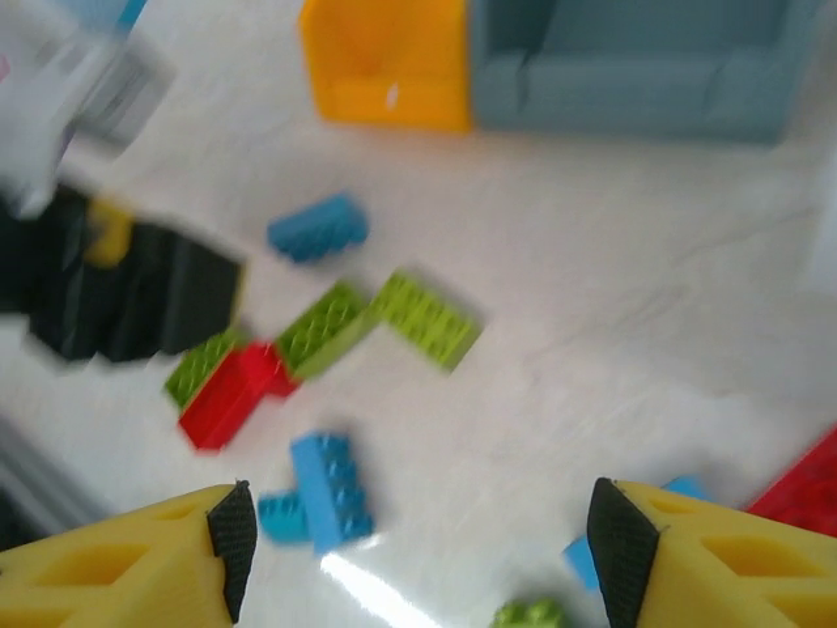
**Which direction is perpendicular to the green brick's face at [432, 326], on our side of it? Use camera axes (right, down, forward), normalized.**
[-0.37, -0.28, -0.89]

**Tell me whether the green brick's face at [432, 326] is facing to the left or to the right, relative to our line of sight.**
Left

